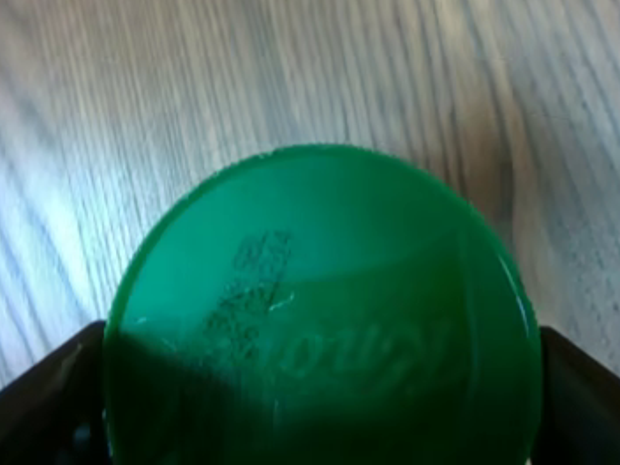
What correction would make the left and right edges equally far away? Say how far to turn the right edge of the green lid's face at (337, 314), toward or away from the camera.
Turn it away from the camera by 2 degrees
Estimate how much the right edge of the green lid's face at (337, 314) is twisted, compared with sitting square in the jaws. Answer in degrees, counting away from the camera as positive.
-2
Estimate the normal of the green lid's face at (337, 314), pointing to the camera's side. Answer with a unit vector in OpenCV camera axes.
[-0.08, -0.01, -1.00]
